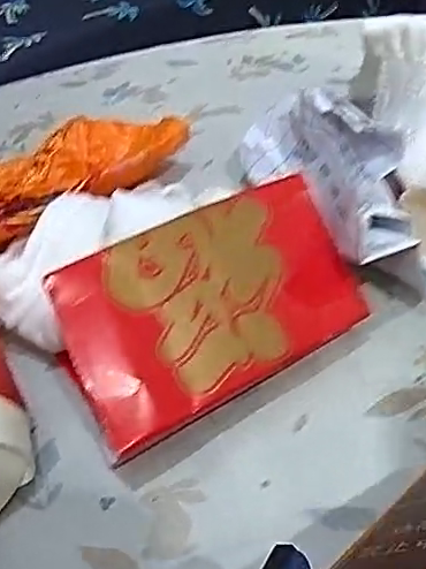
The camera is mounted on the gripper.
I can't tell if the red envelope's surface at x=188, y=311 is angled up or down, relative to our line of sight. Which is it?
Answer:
up
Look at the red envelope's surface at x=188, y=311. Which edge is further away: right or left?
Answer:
the right edge
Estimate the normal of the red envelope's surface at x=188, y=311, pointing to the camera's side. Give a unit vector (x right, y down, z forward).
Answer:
[0.25, -0.29, -0.92]
